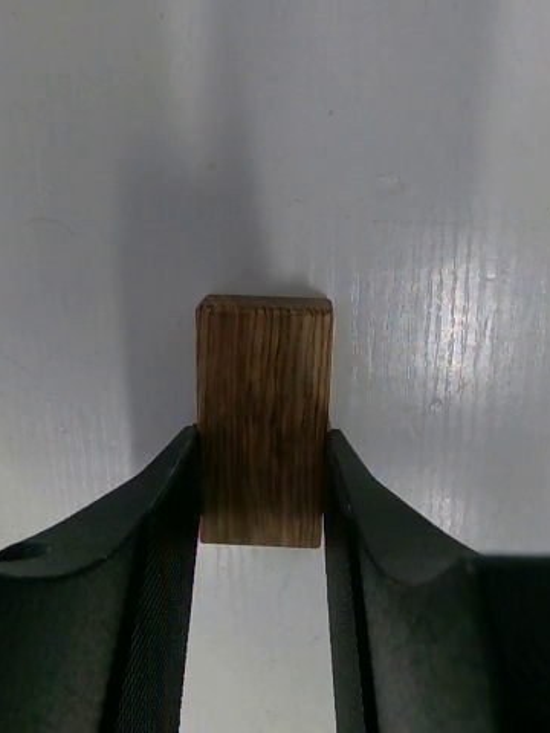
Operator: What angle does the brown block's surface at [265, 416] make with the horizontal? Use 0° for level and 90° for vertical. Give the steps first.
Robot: Normal (right, down, forward): (-0.04, 0.25, -0.97)
Up: (0.01, 0.31, -0.95)
Result: 5°
